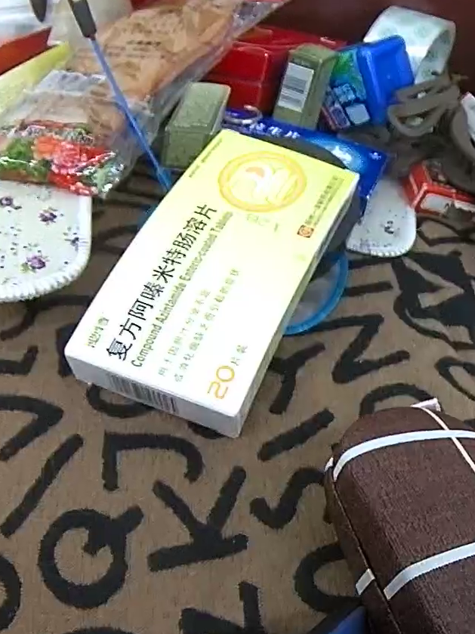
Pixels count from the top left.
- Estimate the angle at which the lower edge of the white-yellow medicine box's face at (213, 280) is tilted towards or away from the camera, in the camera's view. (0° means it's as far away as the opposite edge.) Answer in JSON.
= {"direction": "towards", "degrees": 36}
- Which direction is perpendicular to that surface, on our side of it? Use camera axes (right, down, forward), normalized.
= (0.02, -0.54, -0.84)
